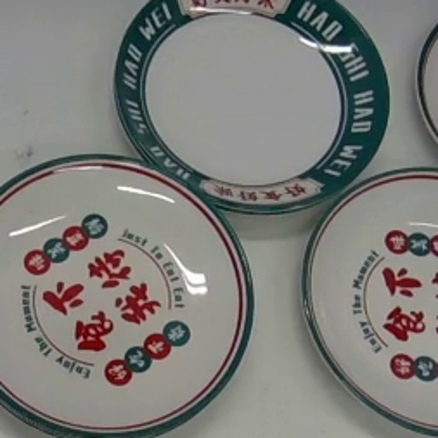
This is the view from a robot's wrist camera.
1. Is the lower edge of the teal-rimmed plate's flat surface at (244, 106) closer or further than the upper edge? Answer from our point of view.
closer
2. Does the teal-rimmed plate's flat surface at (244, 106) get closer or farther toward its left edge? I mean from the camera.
closer
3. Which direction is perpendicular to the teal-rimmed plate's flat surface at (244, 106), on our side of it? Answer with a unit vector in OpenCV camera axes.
[0.30, -0.48, -0.82]
